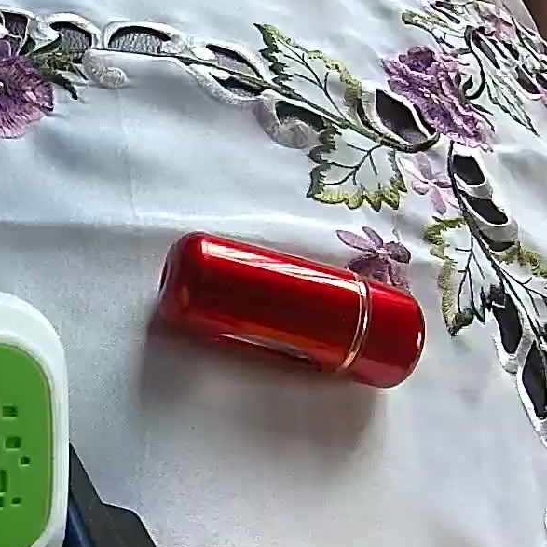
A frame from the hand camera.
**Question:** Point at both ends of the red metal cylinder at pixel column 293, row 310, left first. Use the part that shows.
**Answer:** column 162, row 273 and column 421, row 351

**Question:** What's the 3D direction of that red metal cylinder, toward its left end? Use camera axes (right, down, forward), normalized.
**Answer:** x=-0.93, y=-0.25, z=-0.26

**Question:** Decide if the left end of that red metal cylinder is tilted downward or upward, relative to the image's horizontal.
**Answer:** Up

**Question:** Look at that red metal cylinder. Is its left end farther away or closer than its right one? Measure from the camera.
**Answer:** Closer

